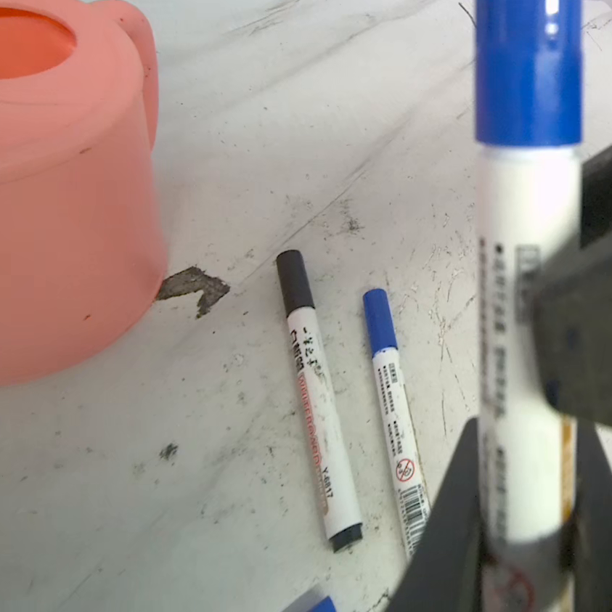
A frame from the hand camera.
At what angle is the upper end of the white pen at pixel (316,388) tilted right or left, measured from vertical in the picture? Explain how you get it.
Ends: upper (287,250); lower (348,546)
Result: 12° left
